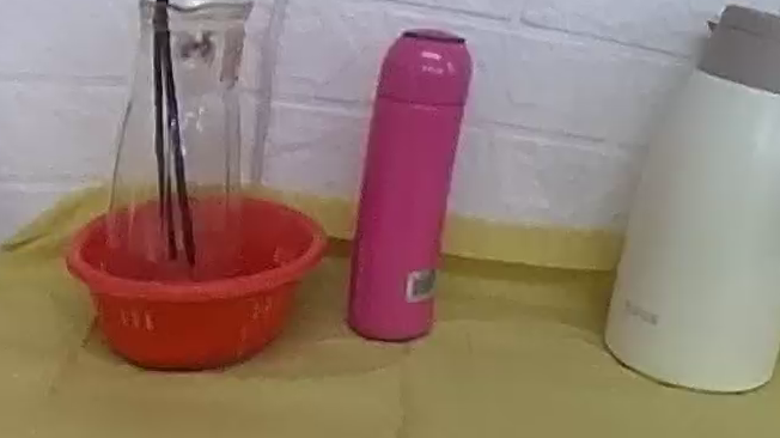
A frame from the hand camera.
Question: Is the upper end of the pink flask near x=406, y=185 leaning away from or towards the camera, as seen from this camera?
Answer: Towards.

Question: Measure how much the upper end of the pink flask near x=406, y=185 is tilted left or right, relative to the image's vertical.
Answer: 8° right.

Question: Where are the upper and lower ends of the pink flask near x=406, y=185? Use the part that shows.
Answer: x=435, y=30 and x=389, y=343

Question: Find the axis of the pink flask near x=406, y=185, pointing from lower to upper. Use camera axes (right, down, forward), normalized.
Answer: x=0.10, y=-0.97, z=-0.24

